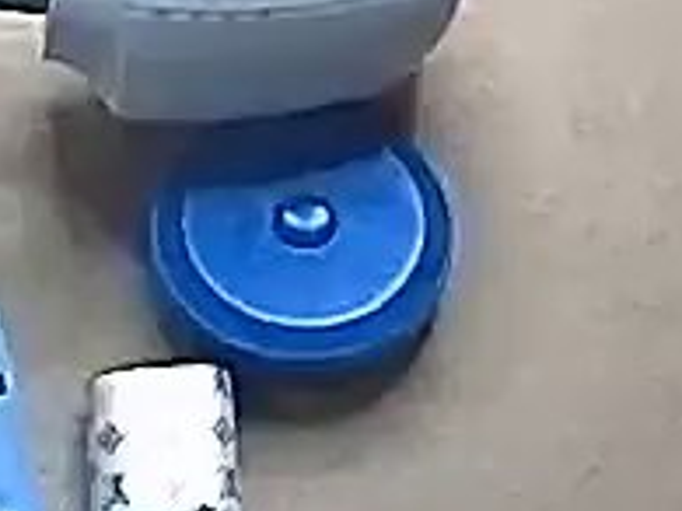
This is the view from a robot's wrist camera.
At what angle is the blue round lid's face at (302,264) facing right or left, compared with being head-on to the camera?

5° right

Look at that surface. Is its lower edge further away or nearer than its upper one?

nearer

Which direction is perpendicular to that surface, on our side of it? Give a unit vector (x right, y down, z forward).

[0.09, -0.46, -0.88]

